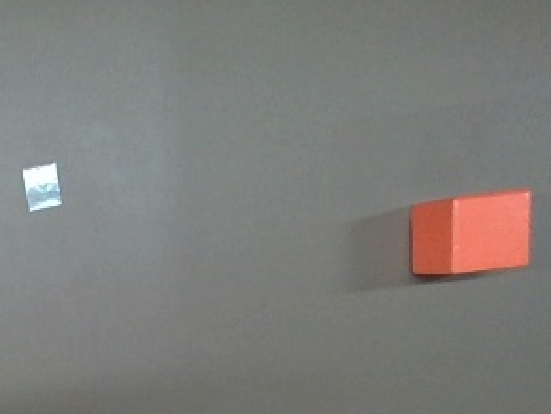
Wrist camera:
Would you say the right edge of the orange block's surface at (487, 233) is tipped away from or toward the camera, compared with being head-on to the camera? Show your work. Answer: Normal (right, down, forward): (0.34, -0.06, -0.94)
Result: Away.
